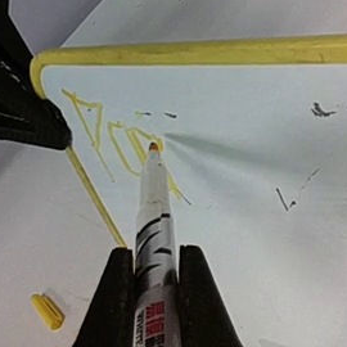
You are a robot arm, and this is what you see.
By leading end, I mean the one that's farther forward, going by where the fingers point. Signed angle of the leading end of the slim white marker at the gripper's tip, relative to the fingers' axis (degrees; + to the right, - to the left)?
0

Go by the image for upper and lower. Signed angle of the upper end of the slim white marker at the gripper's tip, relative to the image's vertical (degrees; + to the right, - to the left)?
0

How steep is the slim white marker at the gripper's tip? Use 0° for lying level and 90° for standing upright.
24°

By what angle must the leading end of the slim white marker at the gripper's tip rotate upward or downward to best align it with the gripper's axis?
turn it 14° up

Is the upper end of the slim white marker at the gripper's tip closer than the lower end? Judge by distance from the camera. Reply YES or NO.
NO

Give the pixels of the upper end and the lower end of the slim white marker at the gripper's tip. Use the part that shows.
x=155, y=142 and x=156, y=346

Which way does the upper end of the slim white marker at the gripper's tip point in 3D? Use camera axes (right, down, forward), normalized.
(-0.04, -0.49, 0.87)

